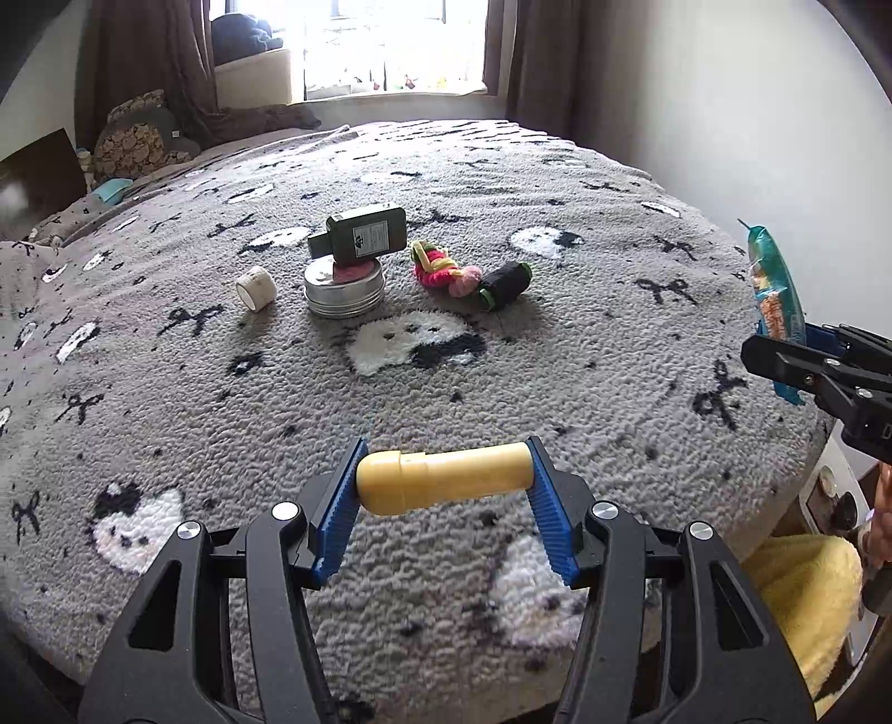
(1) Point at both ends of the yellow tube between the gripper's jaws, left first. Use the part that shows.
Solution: x=357, y=490 and x=532, y=462
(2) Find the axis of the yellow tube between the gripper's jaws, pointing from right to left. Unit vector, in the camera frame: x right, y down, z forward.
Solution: (-0.98, 0.10, -0.19)
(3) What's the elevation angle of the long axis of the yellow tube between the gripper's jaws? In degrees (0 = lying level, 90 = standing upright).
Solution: 2°.
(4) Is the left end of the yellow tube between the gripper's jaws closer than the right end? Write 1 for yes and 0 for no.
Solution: 1
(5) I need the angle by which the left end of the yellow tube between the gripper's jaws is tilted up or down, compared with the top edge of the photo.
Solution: Down by 9°.
